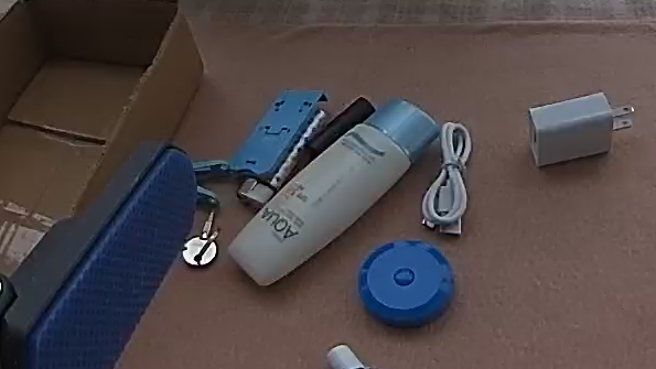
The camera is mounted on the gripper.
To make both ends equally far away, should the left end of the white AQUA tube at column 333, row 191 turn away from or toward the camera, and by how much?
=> turn it away from the camera by 14 degrees
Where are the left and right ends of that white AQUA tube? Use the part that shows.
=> column 243, row 272 and column 423, row 108
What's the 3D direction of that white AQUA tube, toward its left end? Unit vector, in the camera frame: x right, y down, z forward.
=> [-0.72, 0.66, -0.23]
